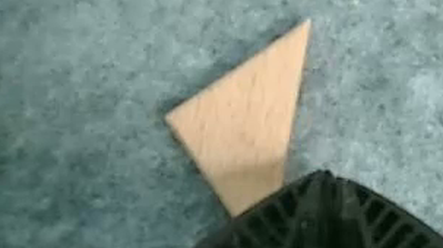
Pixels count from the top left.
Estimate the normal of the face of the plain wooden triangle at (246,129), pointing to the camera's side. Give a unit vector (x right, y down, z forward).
x=-0.15, y=-0.06, z=-0.99
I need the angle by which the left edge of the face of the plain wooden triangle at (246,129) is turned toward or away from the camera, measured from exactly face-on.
away by 6°
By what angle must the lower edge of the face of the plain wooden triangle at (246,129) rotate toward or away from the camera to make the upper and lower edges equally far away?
turn it away from the camera by 3°
